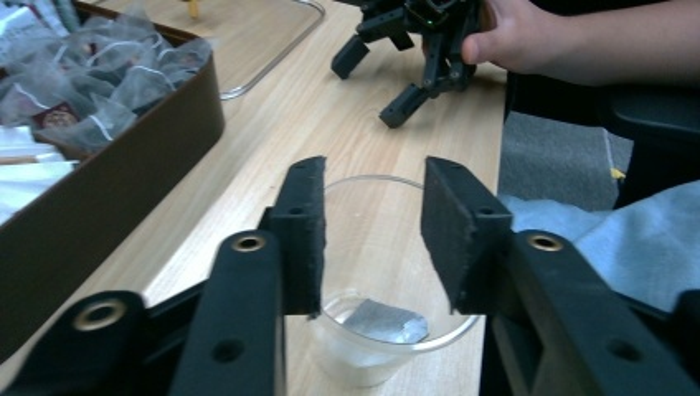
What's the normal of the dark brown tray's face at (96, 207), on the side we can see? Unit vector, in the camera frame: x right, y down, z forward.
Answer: (0.93, 0.33, -0.16)
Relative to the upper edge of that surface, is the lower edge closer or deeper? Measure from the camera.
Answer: deeper
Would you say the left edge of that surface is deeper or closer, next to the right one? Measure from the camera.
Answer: closer
